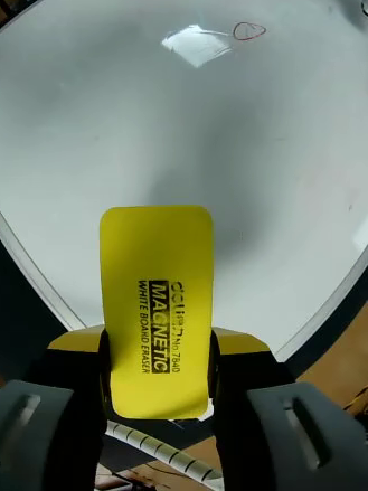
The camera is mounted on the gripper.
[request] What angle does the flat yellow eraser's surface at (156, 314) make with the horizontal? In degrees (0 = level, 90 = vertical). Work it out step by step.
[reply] Normal (right, down, forward): [0.09, -0.01, -1.00]
Up: [0.05, 0.06, -1.00]
Result: 4 degrees
